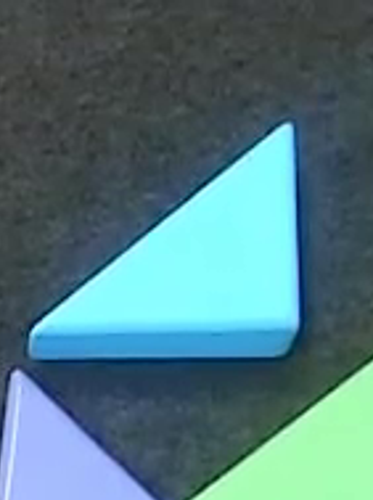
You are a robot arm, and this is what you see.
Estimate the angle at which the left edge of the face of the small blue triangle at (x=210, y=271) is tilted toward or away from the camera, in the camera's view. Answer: 9 degrees toward the camera
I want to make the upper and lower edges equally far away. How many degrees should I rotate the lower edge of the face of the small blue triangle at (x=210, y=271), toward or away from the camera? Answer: turn it 35 degrees away from the camera
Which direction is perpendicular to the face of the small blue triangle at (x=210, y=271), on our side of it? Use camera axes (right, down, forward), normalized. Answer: [0.11, -0.58, -0.81]
